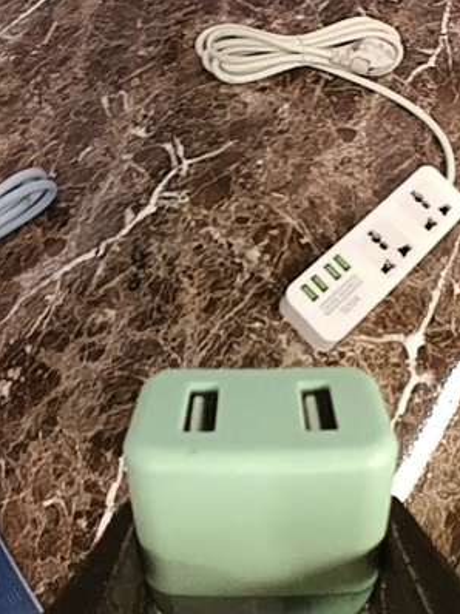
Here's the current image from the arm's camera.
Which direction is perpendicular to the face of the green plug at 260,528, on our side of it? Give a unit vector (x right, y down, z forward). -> [-0.03, 0.36, -0.93]
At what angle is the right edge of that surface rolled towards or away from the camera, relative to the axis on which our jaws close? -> away from the camera by 1°
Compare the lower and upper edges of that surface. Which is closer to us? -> the upper edge
